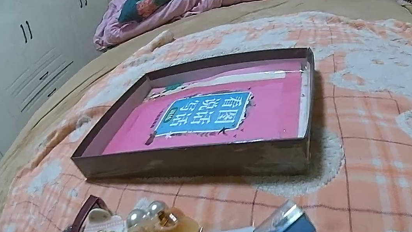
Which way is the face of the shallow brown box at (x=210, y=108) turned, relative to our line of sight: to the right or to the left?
To the left.

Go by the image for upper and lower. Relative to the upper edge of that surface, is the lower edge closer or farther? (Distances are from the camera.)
Closer.

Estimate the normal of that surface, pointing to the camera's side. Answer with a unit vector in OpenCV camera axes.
(-0.31, -0.81, -0.50)

